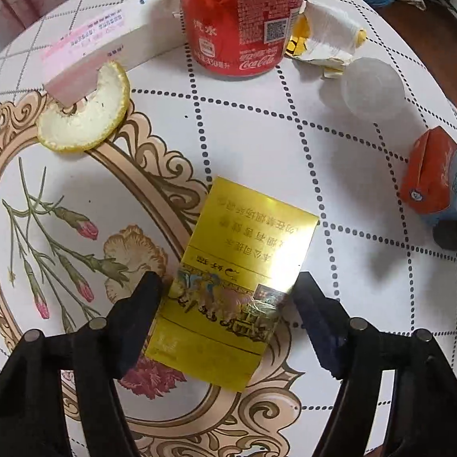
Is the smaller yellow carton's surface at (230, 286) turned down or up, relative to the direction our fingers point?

Up.

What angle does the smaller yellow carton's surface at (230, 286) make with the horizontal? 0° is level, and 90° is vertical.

2°.

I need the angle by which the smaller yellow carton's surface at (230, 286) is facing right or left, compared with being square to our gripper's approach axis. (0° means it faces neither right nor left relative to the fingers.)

1° left.

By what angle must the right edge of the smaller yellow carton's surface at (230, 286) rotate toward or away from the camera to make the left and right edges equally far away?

Turn it 1° toward the camera.

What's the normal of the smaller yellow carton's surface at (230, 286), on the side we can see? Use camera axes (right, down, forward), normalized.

[0.01, -0.11, -0.99]

